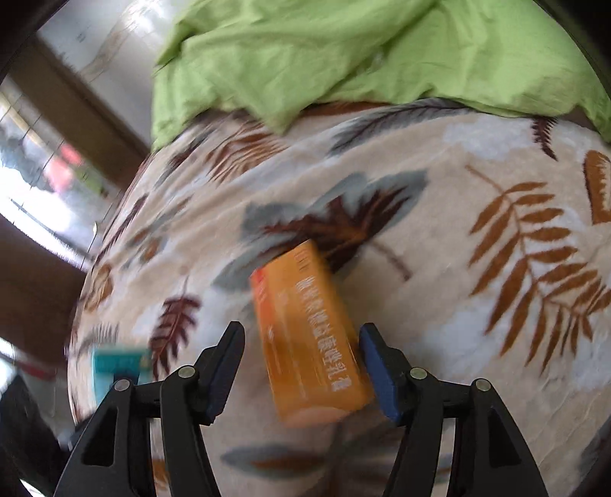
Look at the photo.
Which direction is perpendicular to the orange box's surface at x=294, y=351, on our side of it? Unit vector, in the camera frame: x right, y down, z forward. x=-0.37, y=-0.50, z=-0.78
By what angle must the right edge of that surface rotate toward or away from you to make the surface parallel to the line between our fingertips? Turn it away from me by 23 degrees.
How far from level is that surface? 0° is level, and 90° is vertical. 2 degrees.
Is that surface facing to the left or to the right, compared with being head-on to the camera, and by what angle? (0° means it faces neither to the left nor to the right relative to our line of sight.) To the left by 25 degrees.
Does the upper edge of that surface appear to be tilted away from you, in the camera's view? Yes.
